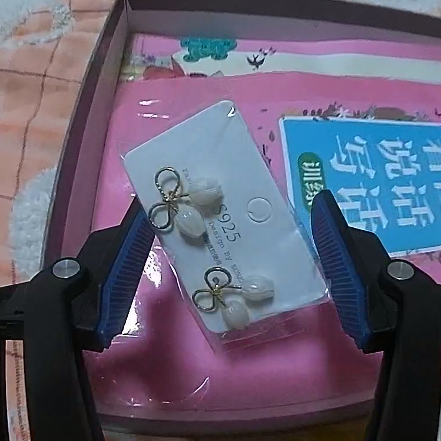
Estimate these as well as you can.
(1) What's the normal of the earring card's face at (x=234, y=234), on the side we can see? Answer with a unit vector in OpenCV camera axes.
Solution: x=-0.08, y=0.11, z=-0.99
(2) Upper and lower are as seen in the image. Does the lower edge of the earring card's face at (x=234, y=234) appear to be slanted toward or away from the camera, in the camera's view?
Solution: Away.
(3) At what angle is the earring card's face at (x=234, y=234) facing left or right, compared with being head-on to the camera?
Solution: Left by 2 degrees.
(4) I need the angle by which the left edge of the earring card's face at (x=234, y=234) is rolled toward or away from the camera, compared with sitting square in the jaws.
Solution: Away by 4 degrees.
